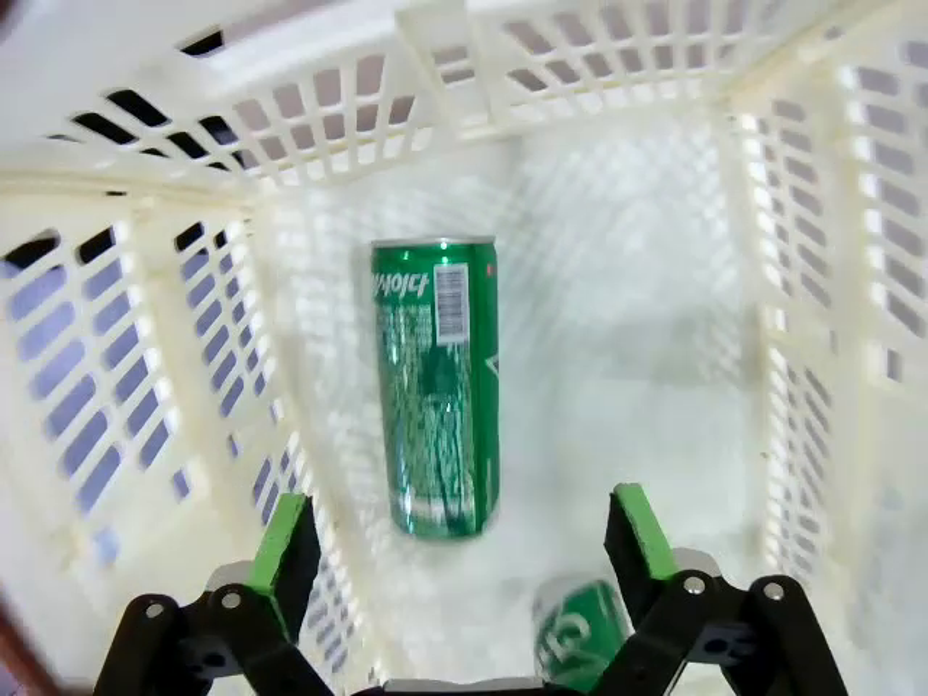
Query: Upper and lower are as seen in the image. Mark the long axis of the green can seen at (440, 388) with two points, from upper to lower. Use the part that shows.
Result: (428, 238) and (453, 537)
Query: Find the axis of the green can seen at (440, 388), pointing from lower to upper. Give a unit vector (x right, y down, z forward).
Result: (-0.07, -0.97, -0.25)
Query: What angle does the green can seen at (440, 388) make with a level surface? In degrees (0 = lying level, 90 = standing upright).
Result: 1 degree
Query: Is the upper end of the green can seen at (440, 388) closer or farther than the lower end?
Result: Closer
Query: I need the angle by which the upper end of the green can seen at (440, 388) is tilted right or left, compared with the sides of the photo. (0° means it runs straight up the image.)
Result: 5 degrees left
